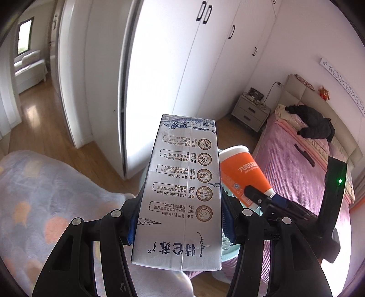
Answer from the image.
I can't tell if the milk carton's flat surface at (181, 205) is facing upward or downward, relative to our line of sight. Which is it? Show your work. Normal (right, down, forward): (0.04, -0.70, -0.71)
Result: Upward.
